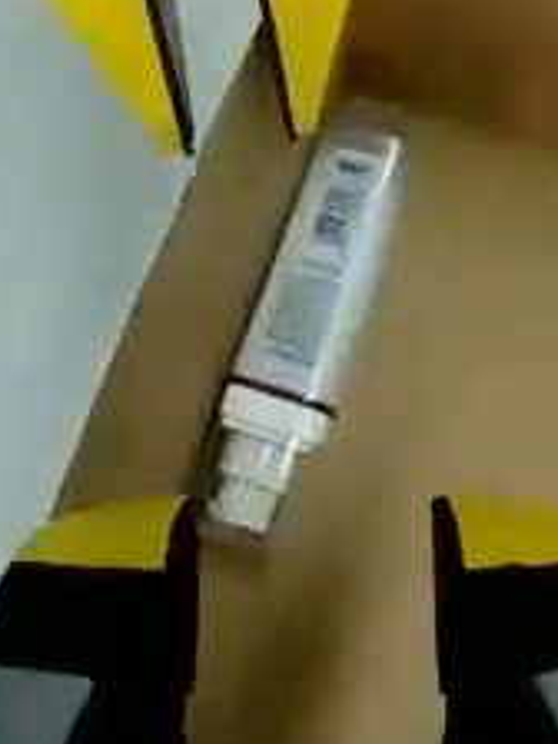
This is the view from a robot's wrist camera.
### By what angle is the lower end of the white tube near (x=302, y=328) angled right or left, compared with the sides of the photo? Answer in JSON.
{"direction": "left", "degrees": 19}

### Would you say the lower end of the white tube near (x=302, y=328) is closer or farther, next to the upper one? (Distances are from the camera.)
Closer

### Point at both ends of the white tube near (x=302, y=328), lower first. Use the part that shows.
(x=233, y=527) and (x=369, y=127)

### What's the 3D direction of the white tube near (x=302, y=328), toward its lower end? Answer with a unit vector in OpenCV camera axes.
x=-0.32, y=0.94, z=-0.13

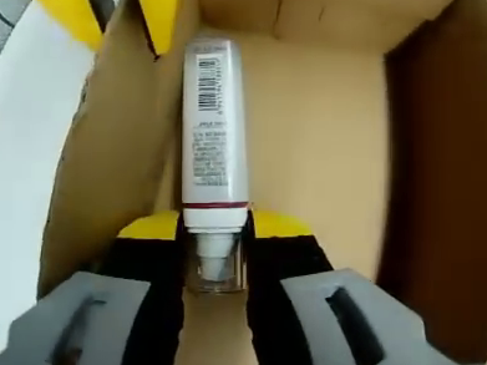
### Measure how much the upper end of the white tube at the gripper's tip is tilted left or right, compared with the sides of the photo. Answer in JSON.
{"direction": "left", "degrees": 1}

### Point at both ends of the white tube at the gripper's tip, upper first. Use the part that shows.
(x=213, y=39) and (x=215, y=280)

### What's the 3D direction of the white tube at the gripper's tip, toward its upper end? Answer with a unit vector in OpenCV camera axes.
x=-0.03, y=-1.00, z=0.06

